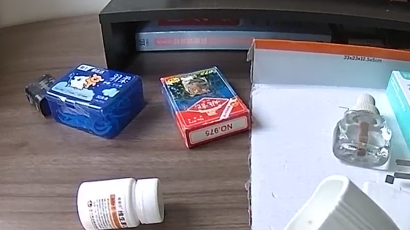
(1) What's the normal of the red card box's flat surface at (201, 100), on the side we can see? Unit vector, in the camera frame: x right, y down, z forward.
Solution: x=-0.06, y=-0.81, z=-0.59
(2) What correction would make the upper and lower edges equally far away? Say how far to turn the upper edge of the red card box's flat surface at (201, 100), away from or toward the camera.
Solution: Turn it 56° toward the camera.
